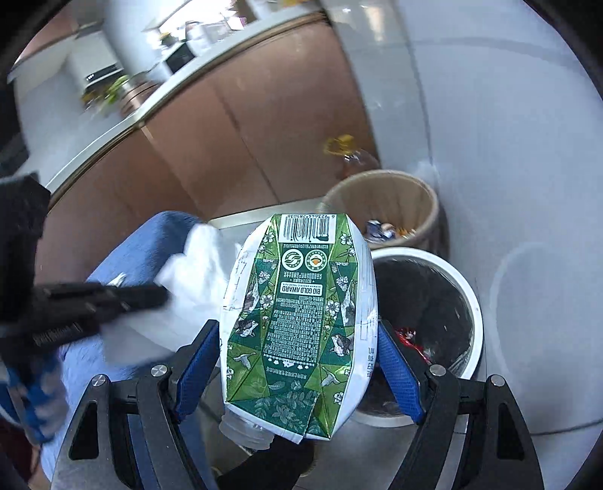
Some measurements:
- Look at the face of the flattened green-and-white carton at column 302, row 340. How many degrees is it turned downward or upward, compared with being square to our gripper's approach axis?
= Upward by 42 degrees
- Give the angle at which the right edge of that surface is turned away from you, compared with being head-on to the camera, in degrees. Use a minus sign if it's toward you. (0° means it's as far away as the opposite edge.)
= -4
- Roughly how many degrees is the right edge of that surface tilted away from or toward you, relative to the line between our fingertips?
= Toward me by 5 degrees
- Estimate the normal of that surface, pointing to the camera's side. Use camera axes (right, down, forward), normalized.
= (-0.07, -0.51, -0.86)
